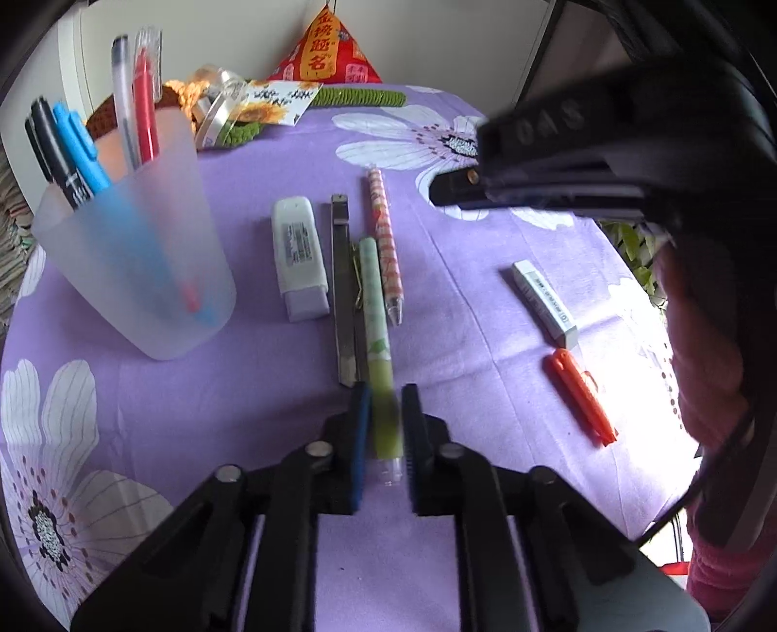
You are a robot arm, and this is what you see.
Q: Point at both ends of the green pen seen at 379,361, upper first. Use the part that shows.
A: 367,237 and 393,484
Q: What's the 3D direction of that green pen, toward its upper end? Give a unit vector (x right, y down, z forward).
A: x=-0.11, y=-0.88, z=0.47
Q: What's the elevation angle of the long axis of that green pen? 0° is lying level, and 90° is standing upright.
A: 1 degree
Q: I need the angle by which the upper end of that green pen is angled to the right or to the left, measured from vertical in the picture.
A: 6 degrees left
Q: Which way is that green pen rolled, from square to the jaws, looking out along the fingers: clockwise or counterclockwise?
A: CCW
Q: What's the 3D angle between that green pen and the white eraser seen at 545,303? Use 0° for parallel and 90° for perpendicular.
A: 18 degrees
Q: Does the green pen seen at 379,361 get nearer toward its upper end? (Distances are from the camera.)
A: no
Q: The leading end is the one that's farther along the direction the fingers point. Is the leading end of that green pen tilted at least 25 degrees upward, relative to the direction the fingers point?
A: yes
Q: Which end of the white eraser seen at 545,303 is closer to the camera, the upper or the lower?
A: lower
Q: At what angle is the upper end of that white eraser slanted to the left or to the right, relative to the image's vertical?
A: 34 degrees left
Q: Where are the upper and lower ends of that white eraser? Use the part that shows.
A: 515,262 and 573,346
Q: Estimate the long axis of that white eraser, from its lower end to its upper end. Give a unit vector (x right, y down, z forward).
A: x=-0.42, y=-0.81, z=0.42
